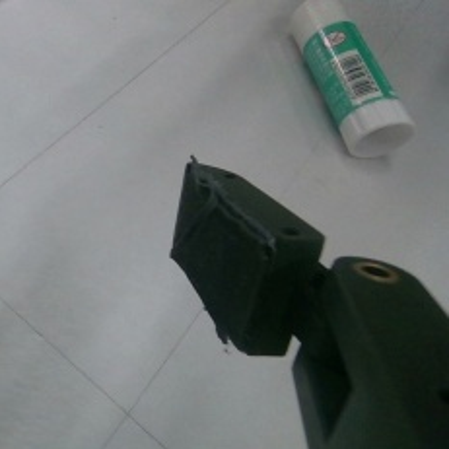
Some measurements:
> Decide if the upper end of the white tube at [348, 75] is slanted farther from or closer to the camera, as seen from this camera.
farther from the camera
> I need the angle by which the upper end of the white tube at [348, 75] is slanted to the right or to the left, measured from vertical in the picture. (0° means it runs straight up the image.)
28° to the left
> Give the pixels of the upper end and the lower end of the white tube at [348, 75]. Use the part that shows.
[307, 0] and [389, 151]
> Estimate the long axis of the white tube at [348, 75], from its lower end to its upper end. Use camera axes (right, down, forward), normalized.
(-0.21, -0.86, 0.46)
